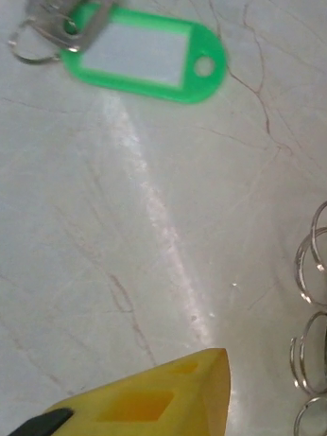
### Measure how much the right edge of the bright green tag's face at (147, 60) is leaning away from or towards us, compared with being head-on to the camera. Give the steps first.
Normal (right, down, forward): (-0.38, 0.10, -0.92)
Result: Towards us by 24 deg.

